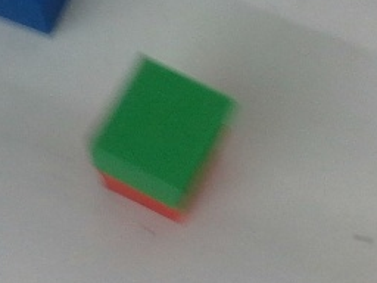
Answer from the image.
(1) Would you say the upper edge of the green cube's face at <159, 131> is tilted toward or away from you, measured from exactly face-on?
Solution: away
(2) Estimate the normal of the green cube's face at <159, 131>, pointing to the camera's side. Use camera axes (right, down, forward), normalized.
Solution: (0.05, -0.16, -0.99)
